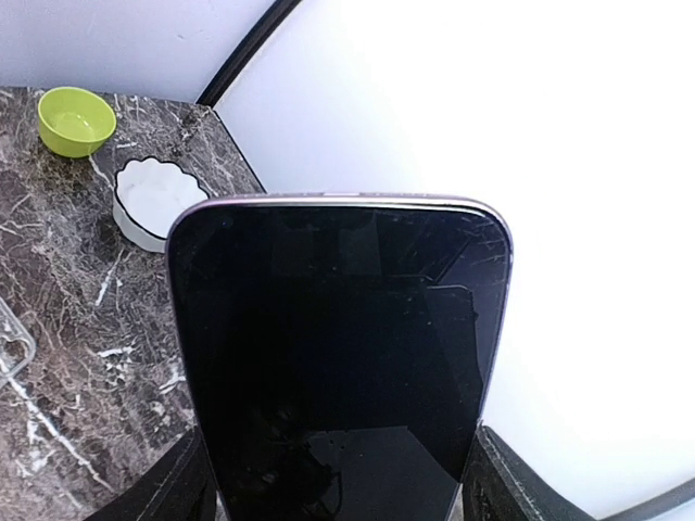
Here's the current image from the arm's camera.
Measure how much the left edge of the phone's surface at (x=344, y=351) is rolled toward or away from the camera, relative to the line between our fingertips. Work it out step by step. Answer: Normal (right, down, forward): (0.04, 0.23, -0.97)
Line between the fingertips: (1.00, -0.01, 0.02)
Result: toward by 1 degree
